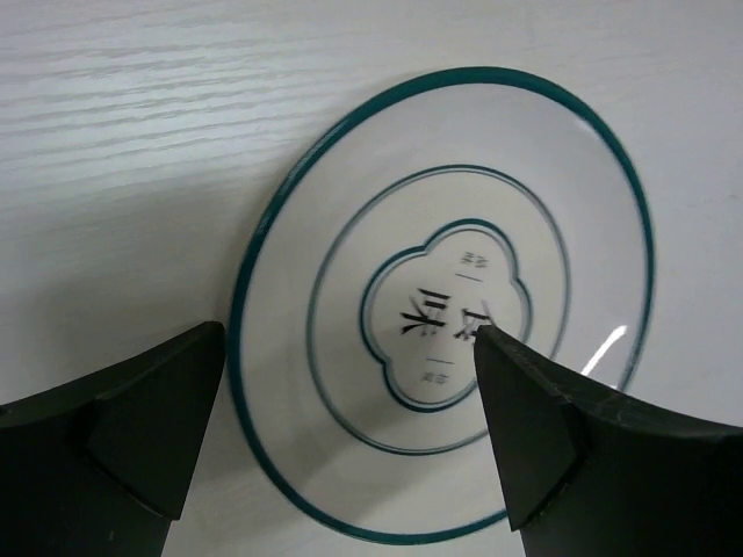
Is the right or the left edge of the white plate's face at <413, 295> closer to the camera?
The left edge.
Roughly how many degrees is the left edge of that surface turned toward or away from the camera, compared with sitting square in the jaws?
Toward the camera by 21°.
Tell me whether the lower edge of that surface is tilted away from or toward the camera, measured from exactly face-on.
Away from the camera.
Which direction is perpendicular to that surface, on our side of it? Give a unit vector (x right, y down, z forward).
x=0.37, y=0.21, z=-0.90
